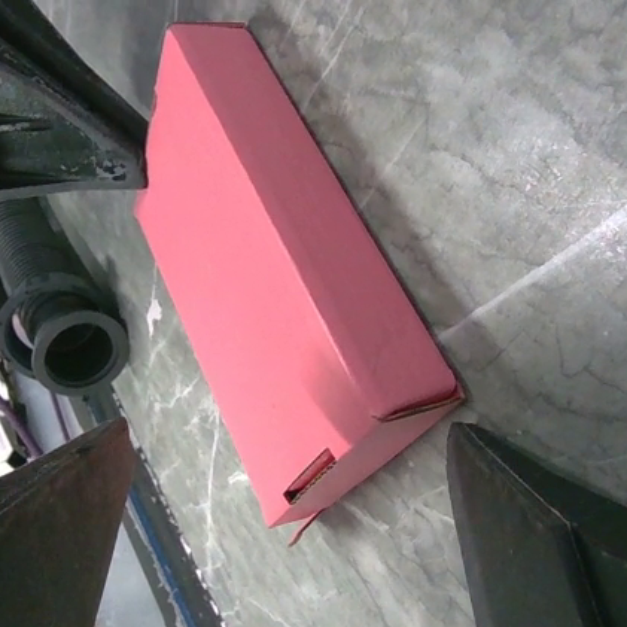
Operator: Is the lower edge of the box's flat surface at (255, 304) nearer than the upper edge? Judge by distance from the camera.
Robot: no
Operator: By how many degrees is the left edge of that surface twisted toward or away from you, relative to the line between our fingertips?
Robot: 56° away from me
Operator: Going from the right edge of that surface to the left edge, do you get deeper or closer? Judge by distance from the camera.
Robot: deeper
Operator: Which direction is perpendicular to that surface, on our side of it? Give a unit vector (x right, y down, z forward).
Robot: (-0.83, 0.18, -0.52)
